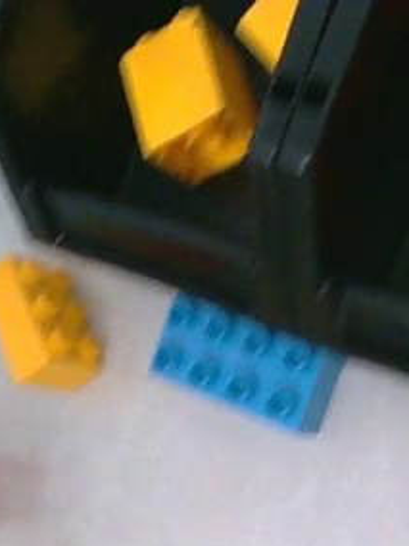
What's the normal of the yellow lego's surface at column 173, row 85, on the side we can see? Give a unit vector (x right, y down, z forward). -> x=-0.46, y=-0.25, z=-0.85
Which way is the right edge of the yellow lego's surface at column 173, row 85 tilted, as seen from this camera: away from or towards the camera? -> towards
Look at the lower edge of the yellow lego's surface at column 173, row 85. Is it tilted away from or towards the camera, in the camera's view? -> towards
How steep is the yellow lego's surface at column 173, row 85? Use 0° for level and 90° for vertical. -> 3°
